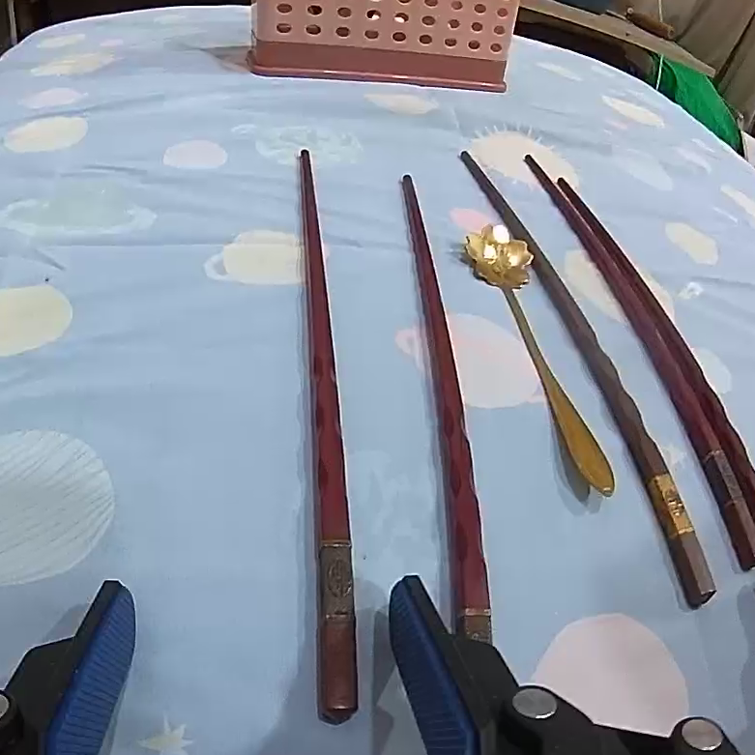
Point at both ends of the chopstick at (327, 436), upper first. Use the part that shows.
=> (303, 151) and (341, 722)
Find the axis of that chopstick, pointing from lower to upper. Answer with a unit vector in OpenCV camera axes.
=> (-0.11, -0.73, 0.67)
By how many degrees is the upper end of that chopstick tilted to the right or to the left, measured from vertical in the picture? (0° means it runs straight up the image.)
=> to the left by 4 degrees
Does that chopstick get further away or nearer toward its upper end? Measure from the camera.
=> further away
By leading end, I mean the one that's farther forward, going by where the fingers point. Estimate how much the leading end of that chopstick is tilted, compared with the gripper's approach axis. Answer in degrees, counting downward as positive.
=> -37
